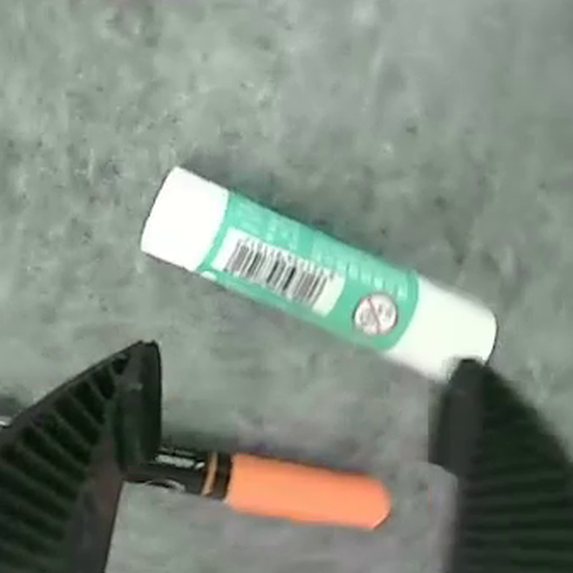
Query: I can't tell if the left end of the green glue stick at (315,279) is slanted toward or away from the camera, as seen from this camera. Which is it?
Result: Toward the camera
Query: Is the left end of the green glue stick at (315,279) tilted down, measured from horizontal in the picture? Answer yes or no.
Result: No
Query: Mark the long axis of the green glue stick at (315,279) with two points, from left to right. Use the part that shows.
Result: (154,203) and (487,359)
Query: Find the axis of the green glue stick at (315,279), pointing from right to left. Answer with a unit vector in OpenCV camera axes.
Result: (-0.87, -0.40, -0.28)
